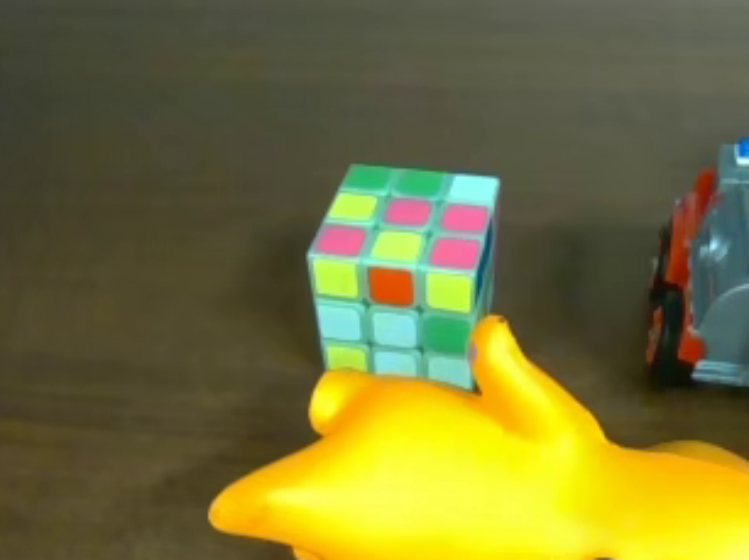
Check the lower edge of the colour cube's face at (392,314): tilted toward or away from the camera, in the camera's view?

Away from the camera.

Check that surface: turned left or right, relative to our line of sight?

Left.

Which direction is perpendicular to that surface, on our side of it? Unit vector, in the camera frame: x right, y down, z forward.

[-0.26, 0.60, -0.76]

